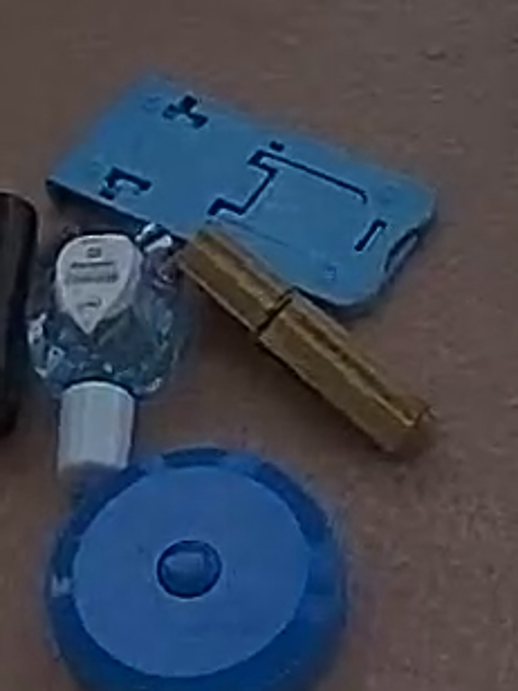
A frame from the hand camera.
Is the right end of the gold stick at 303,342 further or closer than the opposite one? closer
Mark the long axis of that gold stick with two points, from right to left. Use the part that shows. 422,445 and 184,238
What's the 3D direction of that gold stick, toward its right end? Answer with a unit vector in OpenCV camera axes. x=0.67, y=0.59, z=-0.44
